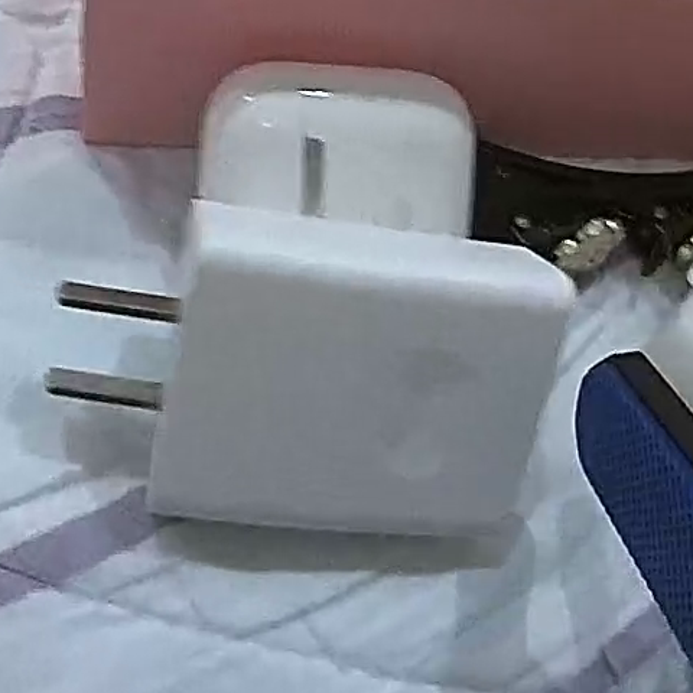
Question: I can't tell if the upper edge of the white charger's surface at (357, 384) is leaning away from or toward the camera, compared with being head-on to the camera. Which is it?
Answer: Toward the camera

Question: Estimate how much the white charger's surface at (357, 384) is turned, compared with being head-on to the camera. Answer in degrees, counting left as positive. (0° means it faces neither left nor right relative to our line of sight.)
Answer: -12

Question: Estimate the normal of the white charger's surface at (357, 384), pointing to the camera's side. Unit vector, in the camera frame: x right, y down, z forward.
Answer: (0.17, 0.45, -0.88)

